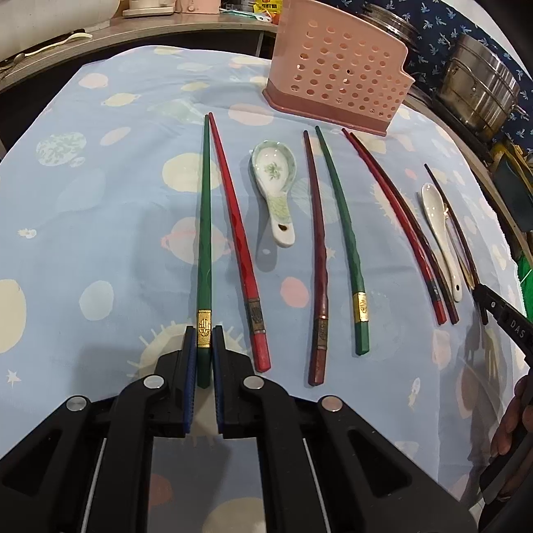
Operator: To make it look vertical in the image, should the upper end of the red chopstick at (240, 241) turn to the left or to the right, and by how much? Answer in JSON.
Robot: {"turn": "right", "degrees": 12}
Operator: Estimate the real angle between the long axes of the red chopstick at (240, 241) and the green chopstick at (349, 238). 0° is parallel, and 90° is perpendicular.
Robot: 13°
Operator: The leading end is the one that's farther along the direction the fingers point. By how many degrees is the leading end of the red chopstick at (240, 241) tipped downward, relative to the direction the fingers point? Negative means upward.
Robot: -48
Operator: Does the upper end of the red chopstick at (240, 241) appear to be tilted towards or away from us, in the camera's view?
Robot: away
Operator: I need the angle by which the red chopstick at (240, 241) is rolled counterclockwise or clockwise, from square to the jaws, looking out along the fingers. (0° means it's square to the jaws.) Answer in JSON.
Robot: {"direction": "CCW", "degrees": 8}
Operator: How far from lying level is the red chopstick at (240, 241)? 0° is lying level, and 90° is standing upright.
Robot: 1°
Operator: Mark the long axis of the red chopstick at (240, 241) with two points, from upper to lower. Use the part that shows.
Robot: (209, 113) and (263, 371)
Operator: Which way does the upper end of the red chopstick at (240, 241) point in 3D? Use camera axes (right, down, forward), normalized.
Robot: (-0.21, -0.88, 0.42)
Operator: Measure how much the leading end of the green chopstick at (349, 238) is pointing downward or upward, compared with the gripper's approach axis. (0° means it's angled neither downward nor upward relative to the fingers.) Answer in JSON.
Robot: {"direction": "up", "degrees": 48}
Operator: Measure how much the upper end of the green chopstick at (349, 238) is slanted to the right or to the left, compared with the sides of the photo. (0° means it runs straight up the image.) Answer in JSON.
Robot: {"direction": "left", "degrees": 11}
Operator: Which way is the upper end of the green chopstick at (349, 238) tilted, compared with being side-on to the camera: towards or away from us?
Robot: away
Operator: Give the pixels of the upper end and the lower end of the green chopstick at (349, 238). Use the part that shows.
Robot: (316, 126) and (362, 354)
